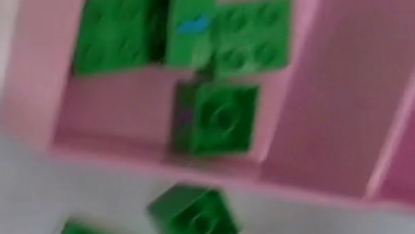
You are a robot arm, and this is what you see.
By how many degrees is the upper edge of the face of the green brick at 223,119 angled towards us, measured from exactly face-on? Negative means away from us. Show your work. Normal (right, down, forward): [0.41, 0.18, -0.90]
Result: 12
